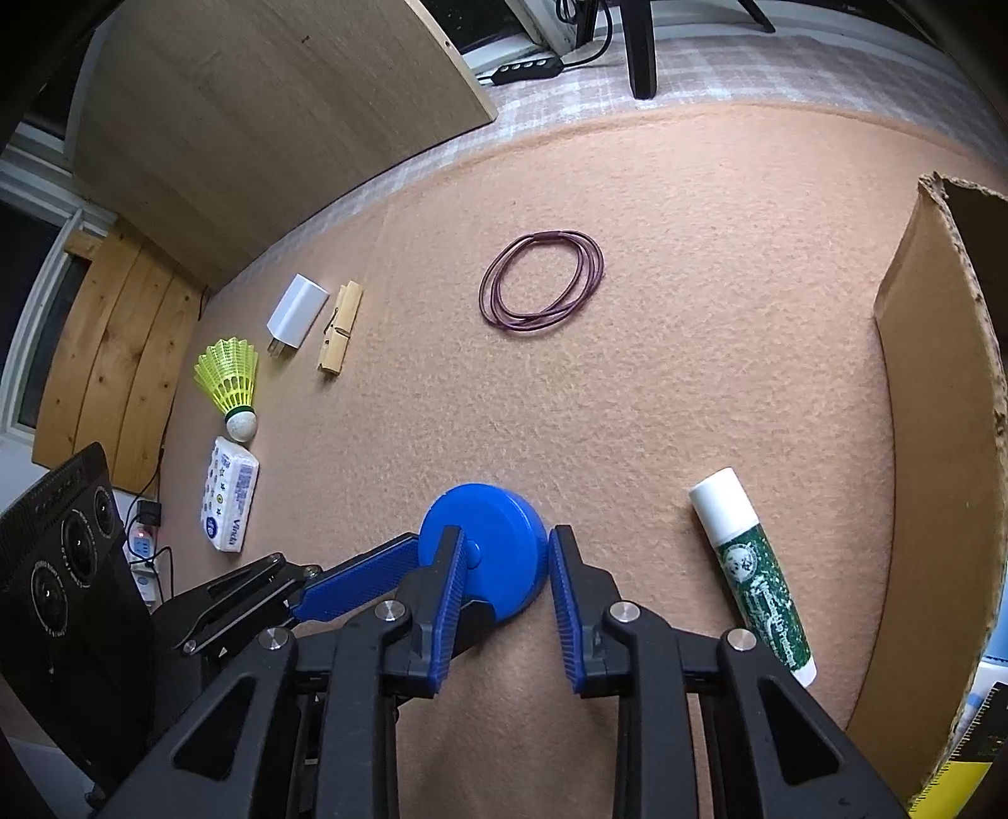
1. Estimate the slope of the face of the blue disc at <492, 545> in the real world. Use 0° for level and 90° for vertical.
3°.
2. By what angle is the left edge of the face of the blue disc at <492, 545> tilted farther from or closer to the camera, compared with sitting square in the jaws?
Farther by 26°.
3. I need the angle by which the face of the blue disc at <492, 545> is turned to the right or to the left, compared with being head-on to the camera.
Left by 28°.
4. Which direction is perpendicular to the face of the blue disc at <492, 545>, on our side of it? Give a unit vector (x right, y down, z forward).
[-0.44, -0.27, -0.86]
